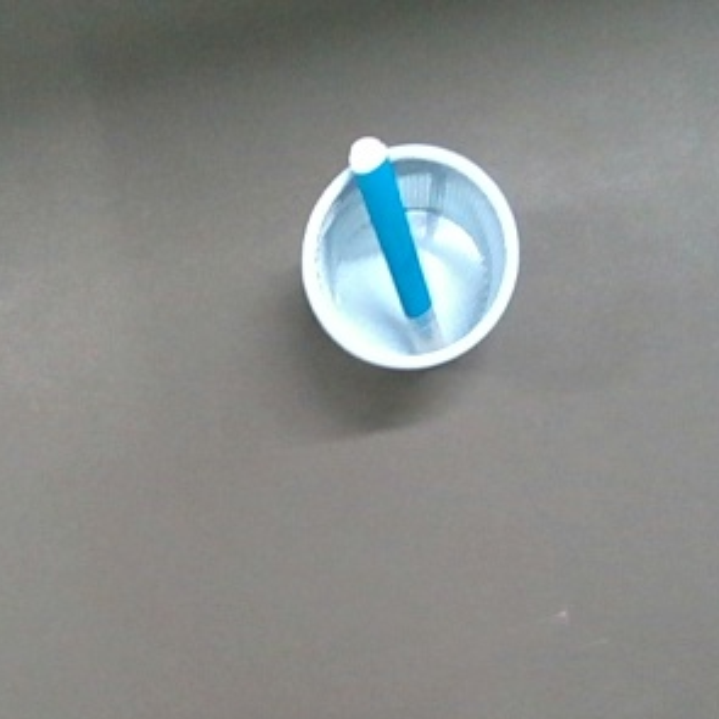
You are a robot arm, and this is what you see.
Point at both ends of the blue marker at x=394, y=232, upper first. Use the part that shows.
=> x=363, y=138 and x=423, y=321
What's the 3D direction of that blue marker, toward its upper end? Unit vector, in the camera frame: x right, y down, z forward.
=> x=-0.27, y=-0.59, z=-0.76
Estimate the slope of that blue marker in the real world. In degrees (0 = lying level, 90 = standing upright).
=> 54°
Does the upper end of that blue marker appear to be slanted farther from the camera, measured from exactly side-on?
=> nope
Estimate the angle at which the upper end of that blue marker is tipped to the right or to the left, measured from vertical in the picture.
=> 18° left
